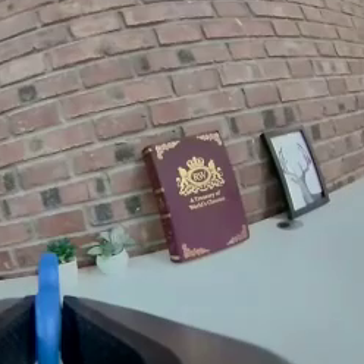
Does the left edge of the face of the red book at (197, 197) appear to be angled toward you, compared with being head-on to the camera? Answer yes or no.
yes
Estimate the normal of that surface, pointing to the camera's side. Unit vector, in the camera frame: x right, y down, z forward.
(0.40, -0.17, -0.90)
